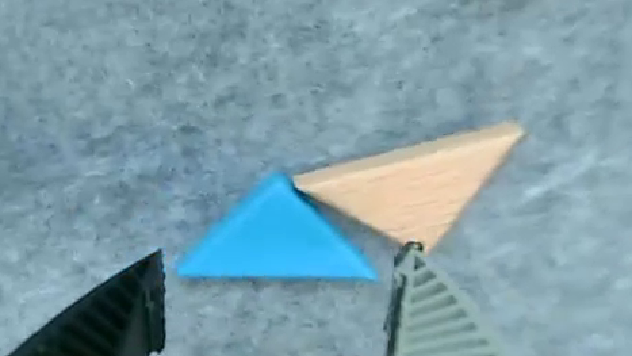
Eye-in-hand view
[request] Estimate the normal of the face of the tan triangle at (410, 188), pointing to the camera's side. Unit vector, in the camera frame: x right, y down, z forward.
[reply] (0.11, 0.33, -0.94)
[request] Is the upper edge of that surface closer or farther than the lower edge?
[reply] closer
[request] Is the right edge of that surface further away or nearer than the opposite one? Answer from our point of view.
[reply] further away
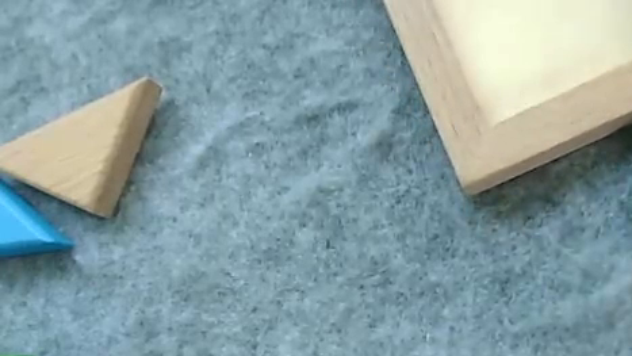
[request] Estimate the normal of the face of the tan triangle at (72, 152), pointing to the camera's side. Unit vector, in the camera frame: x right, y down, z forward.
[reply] (-0.33, -0.27, -0.90)
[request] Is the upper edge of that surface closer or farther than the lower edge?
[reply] farther
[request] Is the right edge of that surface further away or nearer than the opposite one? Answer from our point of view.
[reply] nearer
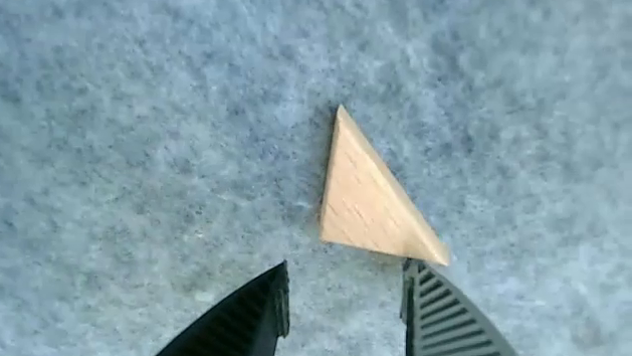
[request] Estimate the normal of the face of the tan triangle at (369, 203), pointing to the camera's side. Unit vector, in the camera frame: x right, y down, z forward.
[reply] (-0.12, 0.44, -0.89)
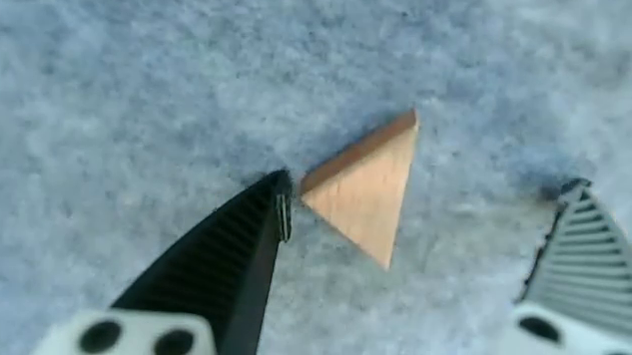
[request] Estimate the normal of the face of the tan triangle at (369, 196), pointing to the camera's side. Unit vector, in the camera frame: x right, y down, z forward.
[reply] (0.04, 0.65, -0.76)
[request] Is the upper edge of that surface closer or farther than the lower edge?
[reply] closer
